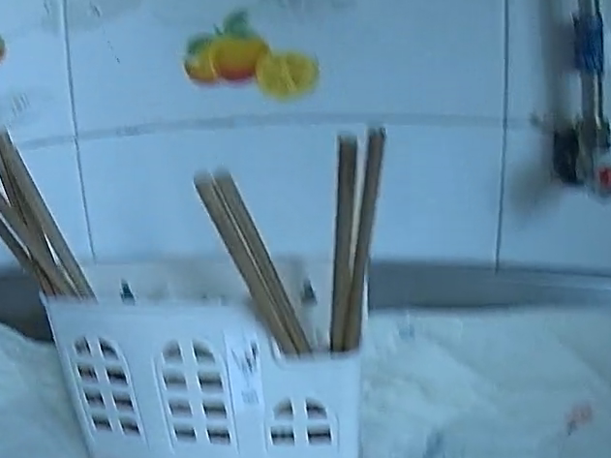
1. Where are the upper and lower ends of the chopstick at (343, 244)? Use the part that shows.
(349, 136) and (336, 353)
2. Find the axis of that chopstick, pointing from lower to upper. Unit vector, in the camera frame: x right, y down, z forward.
[0.00, -0.72, -0.70]
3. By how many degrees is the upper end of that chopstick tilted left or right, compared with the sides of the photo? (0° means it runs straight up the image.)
Right by 4 deg.
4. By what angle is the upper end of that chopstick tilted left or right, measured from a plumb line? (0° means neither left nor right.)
Right by 4 deg.
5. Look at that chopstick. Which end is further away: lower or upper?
The lower end.
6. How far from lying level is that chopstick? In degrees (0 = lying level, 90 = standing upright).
62 deg.
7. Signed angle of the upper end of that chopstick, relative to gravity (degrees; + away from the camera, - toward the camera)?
-28
